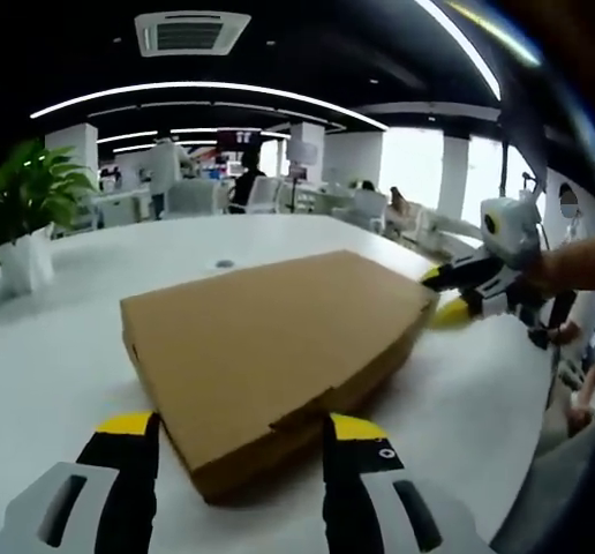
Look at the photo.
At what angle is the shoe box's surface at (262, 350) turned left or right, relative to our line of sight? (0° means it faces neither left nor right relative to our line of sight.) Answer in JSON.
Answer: {"direction": "right", "degrees": 9}
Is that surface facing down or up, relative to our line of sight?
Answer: up
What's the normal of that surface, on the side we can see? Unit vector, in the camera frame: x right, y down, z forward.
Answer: x=0.17, y=-0.90, z=-0.41
